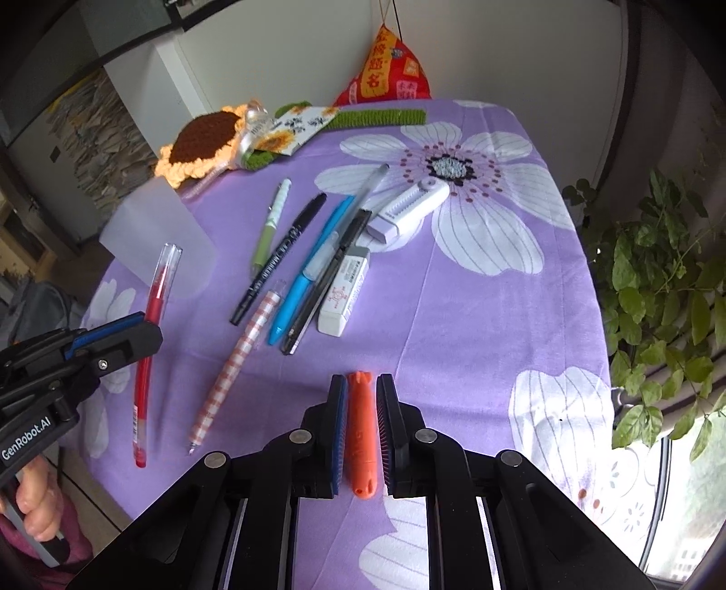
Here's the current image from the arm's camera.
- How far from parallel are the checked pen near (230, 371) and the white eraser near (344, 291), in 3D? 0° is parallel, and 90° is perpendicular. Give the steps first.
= Ends: upper (277, 291); lower (188, 453)
Axis, lower to upper (right, down, forward): (0.44, -0.82, 0.38)
Other ends: upper (363, 247); lower (326, 335)
Other axis, lower to upper: (0.33, -0.84, 0.42)
Result: 7°
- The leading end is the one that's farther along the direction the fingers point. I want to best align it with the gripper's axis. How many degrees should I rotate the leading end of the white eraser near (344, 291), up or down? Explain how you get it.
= Ends: upper (363, 247); lower (326, 335)
Axis, lower to upper (right, down, forward): (0.33, -0.84, 0.42)
Fingers: (-0.01, -0.20, 0.98)
Result: turn it 52° down
